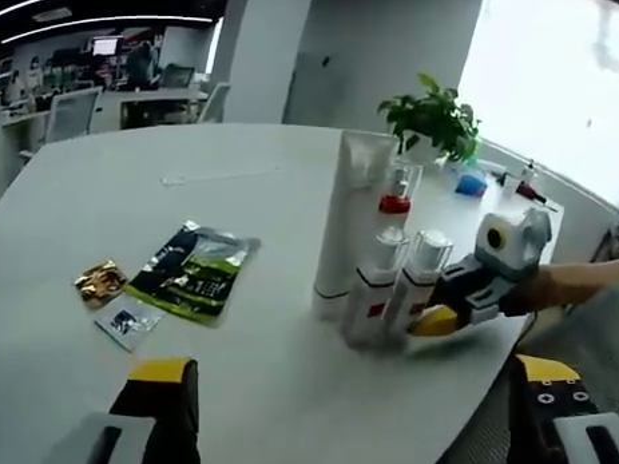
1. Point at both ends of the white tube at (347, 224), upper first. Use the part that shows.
(371, 130) and (324, 318)
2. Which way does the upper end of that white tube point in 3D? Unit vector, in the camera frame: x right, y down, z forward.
[0.16, -0.86, -0.48]
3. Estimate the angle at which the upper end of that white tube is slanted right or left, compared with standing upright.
1 deg left
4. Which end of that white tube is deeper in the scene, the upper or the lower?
lower
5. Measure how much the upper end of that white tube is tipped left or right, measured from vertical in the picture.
14 deg right
